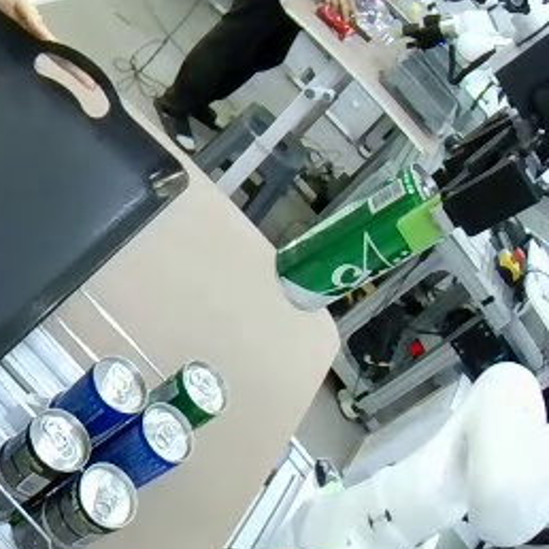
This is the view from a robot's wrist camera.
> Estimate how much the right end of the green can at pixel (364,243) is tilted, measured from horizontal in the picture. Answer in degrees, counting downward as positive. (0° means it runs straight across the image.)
-33
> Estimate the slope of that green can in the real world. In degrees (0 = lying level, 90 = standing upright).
84°.
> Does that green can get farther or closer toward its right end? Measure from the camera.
Closer.
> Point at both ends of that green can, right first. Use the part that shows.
(440,193) and (286,293)
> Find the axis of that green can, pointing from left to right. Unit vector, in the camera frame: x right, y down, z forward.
x=0.69, y=-0.45, z=-0.56
